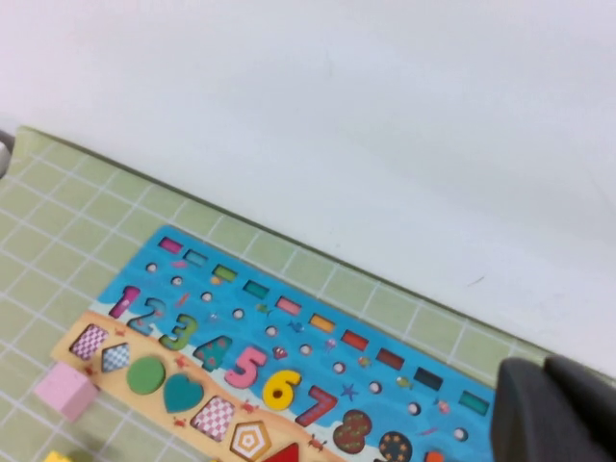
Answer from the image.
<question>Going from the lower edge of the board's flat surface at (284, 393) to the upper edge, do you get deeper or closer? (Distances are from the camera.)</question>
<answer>Deeper</answer>
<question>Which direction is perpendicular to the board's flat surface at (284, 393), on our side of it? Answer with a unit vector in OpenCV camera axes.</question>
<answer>x=0.02, y=-0.57, z=-0.82</answer>
